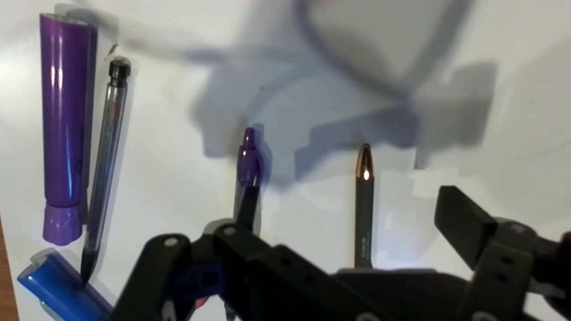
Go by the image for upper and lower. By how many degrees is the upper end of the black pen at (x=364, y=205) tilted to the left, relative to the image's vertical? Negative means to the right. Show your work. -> Ends: upper (x=364, y=143); lower (x=363, y=269)
Result: 0
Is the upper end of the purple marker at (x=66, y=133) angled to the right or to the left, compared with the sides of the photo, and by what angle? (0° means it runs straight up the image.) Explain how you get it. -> Ends: upper (x=68, y=16); lower (x=64, y=245)
Result: 1° to the right.
